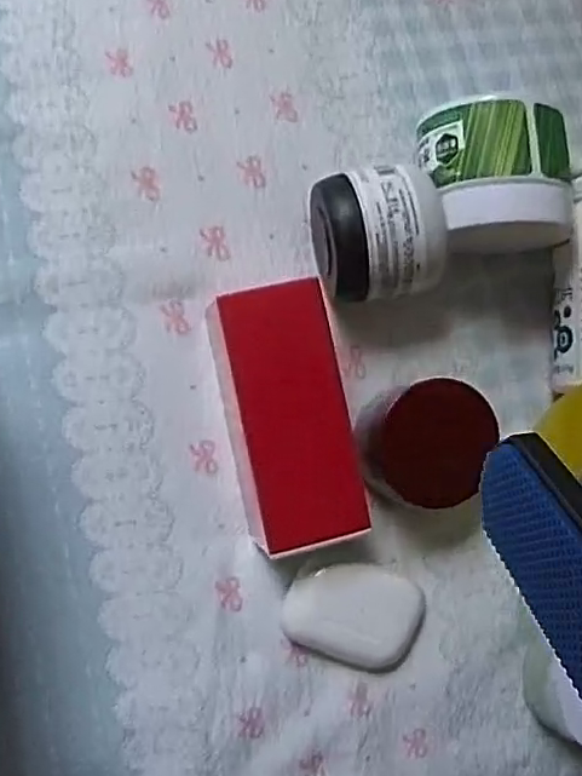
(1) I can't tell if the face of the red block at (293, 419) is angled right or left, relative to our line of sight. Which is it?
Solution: right
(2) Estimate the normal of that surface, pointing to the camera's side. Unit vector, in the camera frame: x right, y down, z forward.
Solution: (0.17, -0.04, -0.98)
